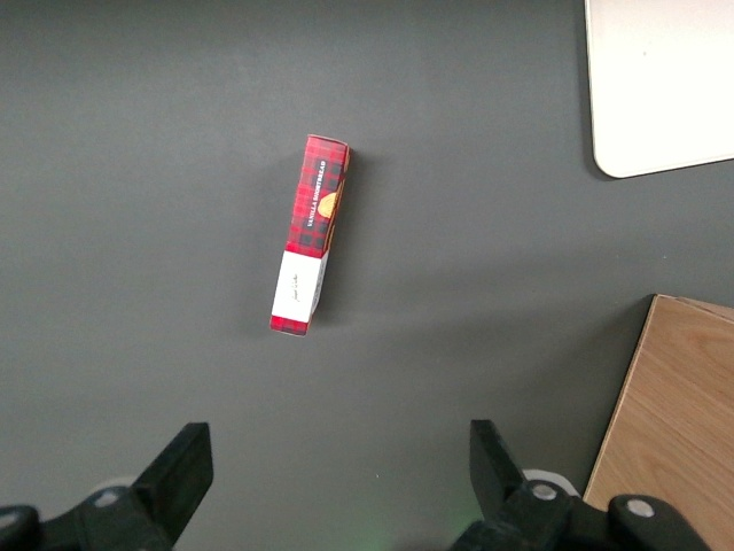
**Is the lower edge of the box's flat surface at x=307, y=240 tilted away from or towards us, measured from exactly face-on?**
Away from us

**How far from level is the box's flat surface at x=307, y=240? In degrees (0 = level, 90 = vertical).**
0 deg

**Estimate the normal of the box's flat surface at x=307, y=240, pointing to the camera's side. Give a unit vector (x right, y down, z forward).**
[-0.02, 0.22, -0.98]

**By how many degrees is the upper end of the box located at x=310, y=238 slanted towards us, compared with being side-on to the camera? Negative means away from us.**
10

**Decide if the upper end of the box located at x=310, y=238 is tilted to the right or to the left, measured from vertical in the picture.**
To the right

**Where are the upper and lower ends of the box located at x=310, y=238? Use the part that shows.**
x=331, y=139 and x=289, y=333

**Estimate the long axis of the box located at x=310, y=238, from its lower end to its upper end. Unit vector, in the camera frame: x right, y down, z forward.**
[0.24, -0.95, -0.22]

